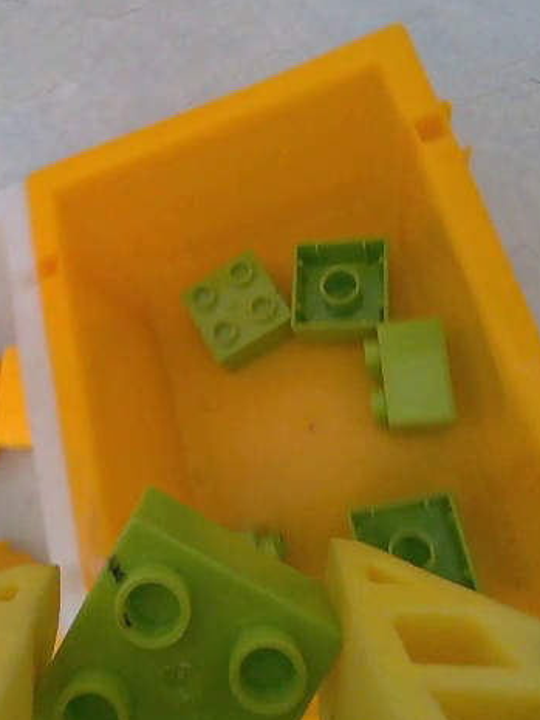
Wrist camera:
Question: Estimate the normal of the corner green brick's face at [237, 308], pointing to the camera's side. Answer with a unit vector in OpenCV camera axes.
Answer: x=-0.20, y=-0.19, z=-0.96

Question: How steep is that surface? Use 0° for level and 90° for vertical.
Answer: 3 degrees.

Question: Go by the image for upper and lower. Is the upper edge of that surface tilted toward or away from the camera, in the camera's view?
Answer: Away.

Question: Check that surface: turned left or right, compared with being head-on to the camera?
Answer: Left.

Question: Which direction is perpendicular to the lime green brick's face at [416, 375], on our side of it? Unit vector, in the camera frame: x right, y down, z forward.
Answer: x=-0.17, y=-0.21, z=-0.96

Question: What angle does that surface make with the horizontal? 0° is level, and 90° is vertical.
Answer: 2 degrees.

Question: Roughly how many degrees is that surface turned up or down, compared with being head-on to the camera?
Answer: Up by 11 degrees.

